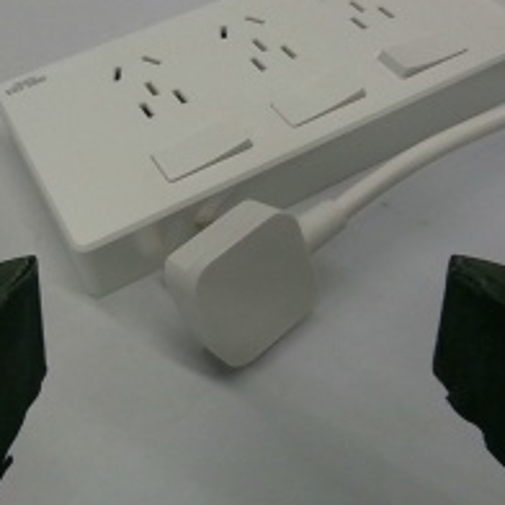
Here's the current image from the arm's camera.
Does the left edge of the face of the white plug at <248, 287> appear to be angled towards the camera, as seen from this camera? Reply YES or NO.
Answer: YES
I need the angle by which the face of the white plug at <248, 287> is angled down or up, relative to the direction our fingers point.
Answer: 3 deg down.
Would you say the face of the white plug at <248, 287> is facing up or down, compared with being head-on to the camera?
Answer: Down.
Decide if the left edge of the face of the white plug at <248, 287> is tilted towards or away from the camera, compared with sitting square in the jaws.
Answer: Towards.
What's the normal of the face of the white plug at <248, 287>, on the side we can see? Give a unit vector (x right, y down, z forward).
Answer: [0.60, 0.31, -0.74]
